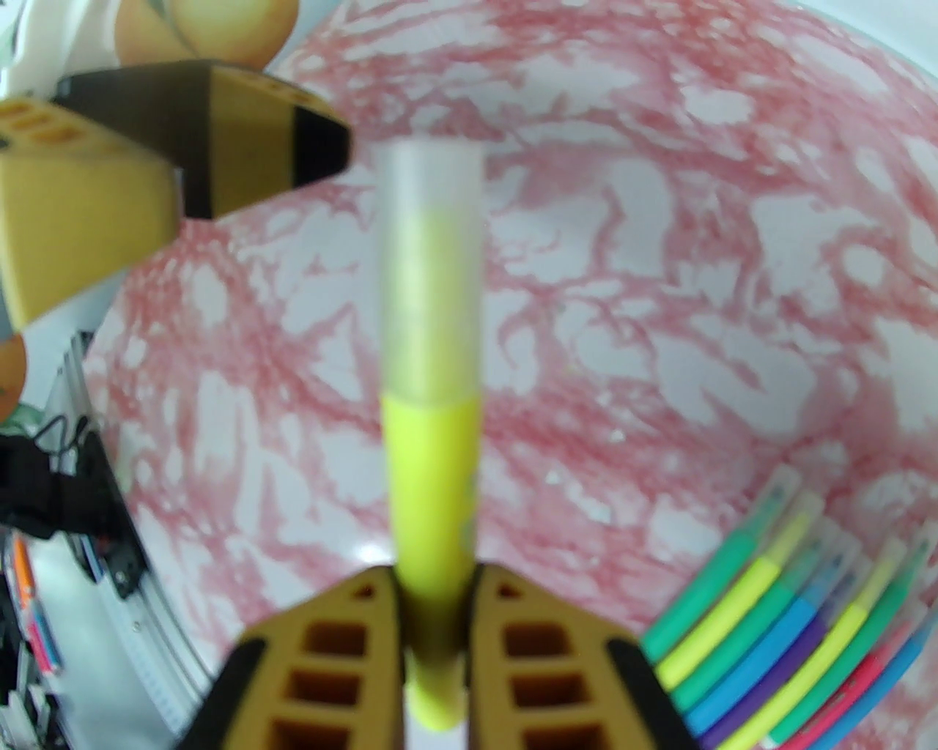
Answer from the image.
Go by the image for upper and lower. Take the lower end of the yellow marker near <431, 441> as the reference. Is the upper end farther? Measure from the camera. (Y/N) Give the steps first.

Ends: upper <432, 140>; lower <431, 730>
Axis, lower to upper (right, down, forward): [0.03, -0.95, -0.32]
Result: N

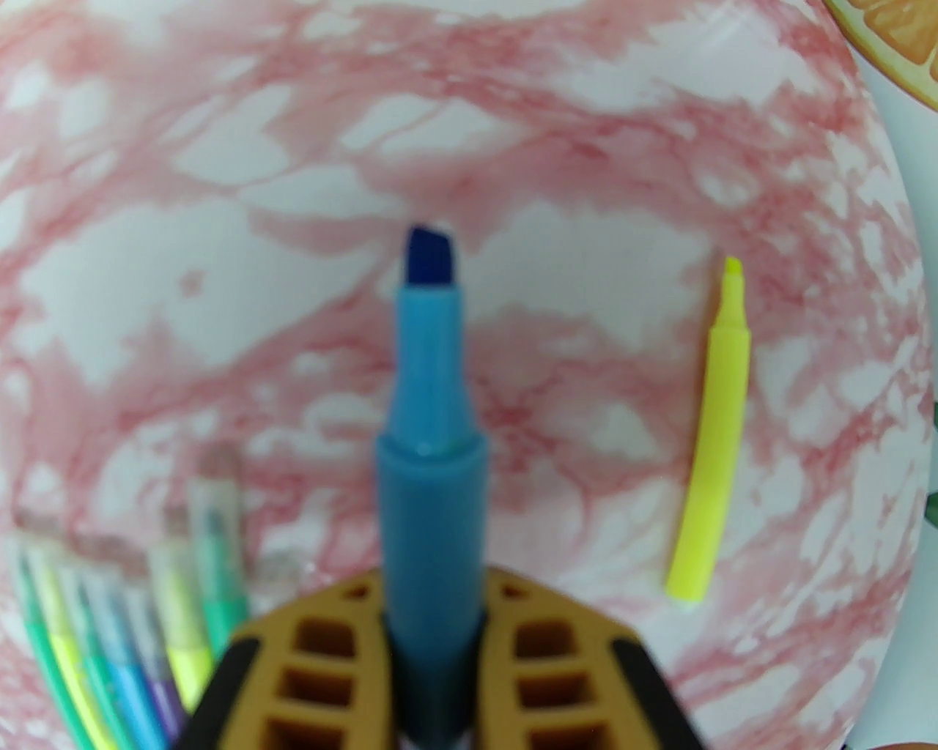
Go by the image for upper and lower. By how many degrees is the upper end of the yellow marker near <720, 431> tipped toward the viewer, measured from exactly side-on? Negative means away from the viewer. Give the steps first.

Ends: upper <731, 257>; lower <683, 601>
Axis, lower to upper (right, down, forward): [0.16, -0.99, 0.07]
Result: -2

